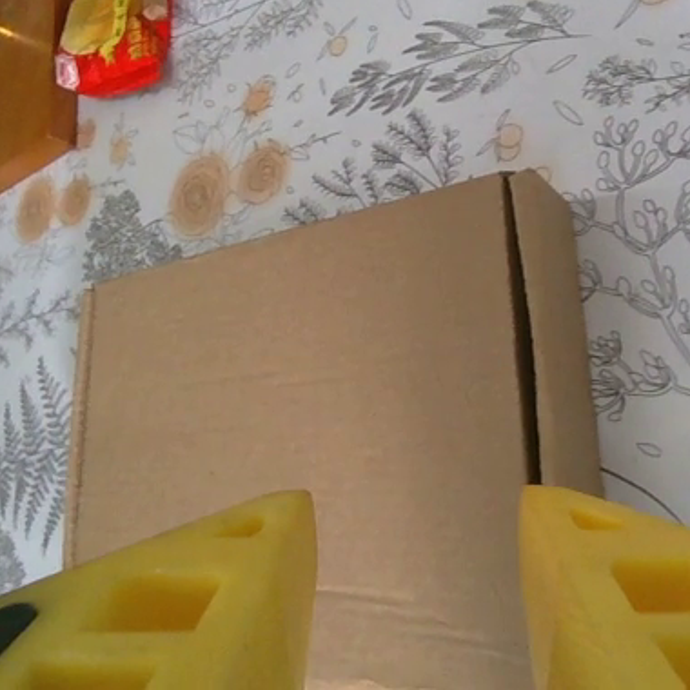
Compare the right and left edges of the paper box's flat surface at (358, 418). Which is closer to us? Right
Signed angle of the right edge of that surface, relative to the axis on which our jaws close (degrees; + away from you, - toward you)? -32
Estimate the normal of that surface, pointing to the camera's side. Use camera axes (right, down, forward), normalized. x=-0.60, y=-0.12, z=-0.79
